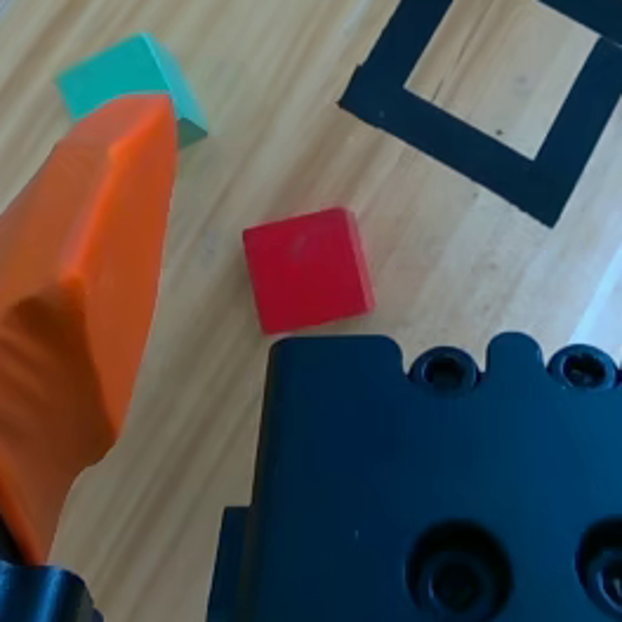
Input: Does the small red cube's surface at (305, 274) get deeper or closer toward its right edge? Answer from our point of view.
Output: closer
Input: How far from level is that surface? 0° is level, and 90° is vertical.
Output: 2 degrees
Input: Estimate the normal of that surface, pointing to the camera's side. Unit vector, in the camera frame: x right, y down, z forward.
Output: (-0.17, 0.01, -0.99)
